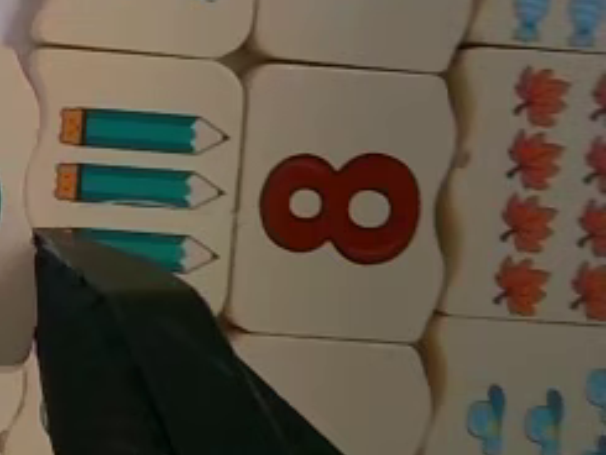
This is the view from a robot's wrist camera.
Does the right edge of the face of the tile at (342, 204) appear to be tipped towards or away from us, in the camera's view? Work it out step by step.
Normal (right, down, forward): (0.45, 0.10, -0.89)
Result: away

